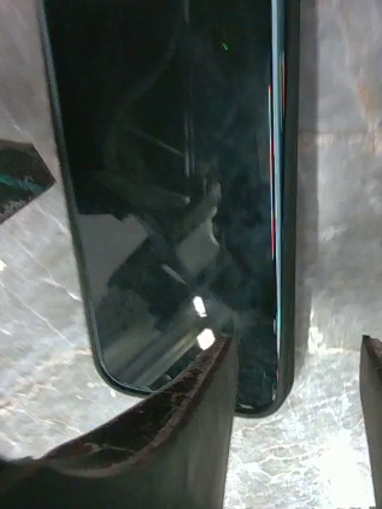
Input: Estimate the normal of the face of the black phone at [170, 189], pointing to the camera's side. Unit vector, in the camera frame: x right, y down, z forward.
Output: (-0.38, 0.28, -0.88)
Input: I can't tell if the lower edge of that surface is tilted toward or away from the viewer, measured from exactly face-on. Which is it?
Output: away
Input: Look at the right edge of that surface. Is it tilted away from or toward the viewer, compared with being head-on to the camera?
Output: toward
